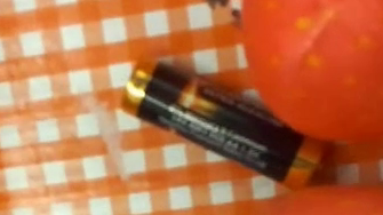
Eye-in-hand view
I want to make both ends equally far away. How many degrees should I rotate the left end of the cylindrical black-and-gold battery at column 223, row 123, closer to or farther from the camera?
turn it 4° closer to the camera

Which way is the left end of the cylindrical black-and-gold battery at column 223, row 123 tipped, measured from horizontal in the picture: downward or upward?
upward

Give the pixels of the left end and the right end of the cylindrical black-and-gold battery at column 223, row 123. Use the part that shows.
column 130, row 75 and column 315, row 170

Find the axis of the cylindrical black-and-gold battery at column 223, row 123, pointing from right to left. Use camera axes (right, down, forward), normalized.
x=-0.89, y=-0.44, z=0.11

